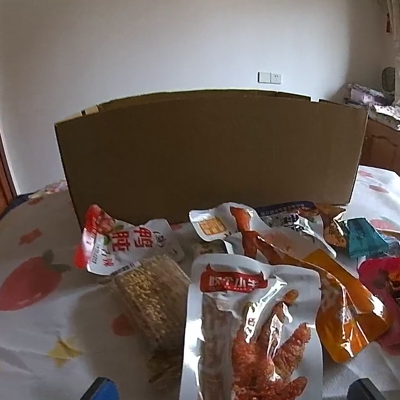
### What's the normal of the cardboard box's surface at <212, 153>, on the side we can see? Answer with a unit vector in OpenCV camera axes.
[0.21, 0.44, -0.87]

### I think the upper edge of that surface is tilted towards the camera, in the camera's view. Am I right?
yes

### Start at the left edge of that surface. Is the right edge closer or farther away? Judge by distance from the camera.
farther away

